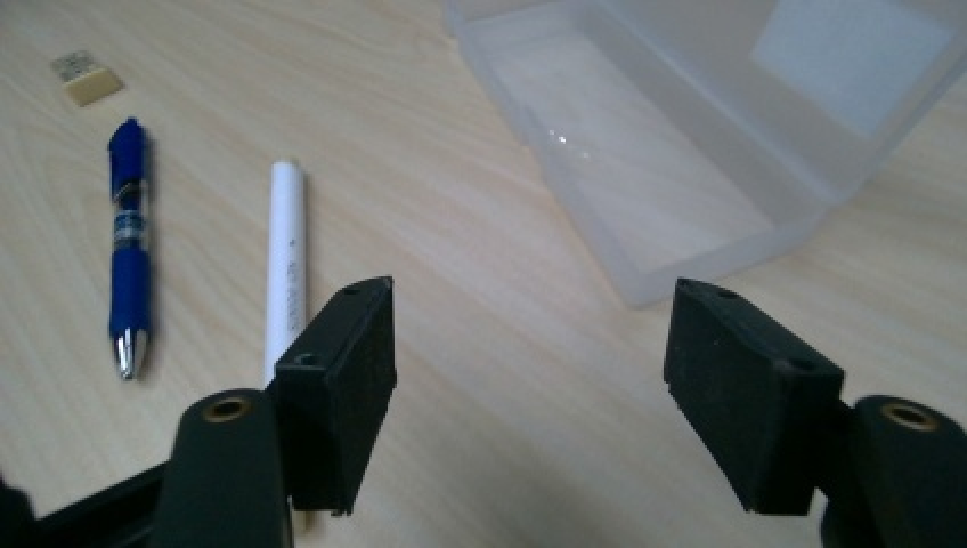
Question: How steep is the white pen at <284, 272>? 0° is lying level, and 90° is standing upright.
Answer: 2°.

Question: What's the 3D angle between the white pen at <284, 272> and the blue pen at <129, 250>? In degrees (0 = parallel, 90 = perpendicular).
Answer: 12°.

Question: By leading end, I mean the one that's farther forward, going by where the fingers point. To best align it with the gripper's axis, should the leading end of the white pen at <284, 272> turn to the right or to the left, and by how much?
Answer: Turn it 14° to the right.

